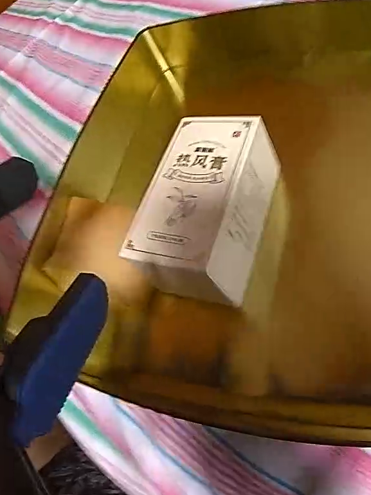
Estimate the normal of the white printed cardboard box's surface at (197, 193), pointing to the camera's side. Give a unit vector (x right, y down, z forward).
[-0.38, -0.44, -0.82]

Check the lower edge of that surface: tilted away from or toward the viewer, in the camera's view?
Toward.

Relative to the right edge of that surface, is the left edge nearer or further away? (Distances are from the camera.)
Further away.

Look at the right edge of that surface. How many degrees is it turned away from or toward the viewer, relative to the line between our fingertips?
15° toward.

